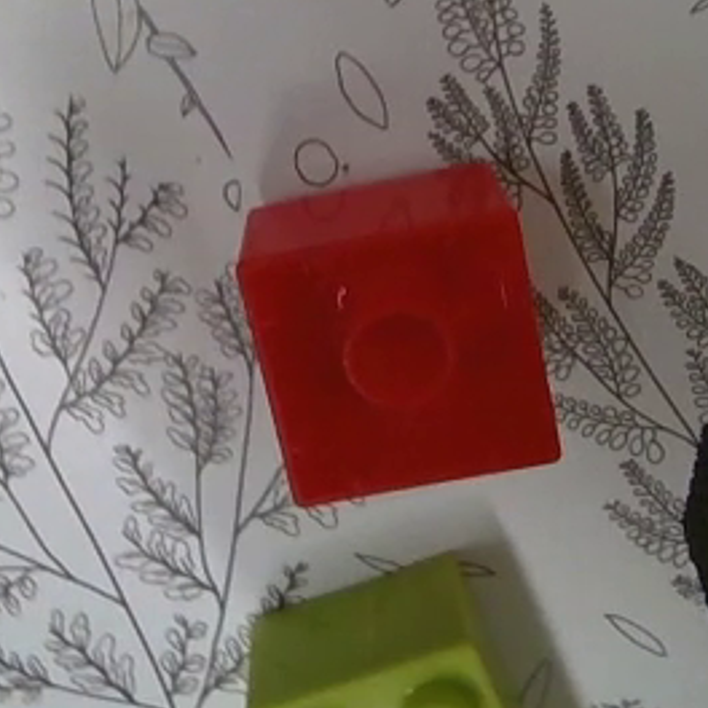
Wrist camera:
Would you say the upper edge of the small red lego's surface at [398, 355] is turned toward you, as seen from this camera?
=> yes
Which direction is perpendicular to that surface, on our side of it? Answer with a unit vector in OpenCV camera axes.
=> x=0.00, y=0.46, z=-0.89
